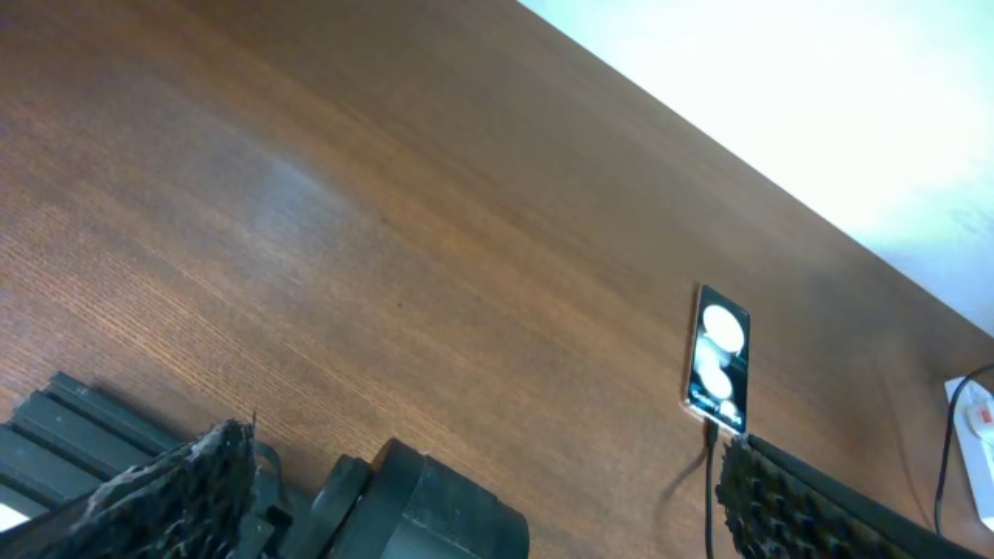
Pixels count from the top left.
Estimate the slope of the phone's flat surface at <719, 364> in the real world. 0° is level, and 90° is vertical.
0 degrees
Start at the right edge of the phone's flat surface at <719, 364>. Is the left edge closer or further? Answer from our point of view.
Closer
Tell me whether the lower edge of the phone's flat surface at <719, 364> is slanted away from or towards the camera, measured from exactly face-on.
Towards
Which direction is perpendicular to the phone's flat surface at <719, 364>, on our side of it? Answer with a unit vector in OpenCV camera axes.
[0.40, -0.51, -0.76]
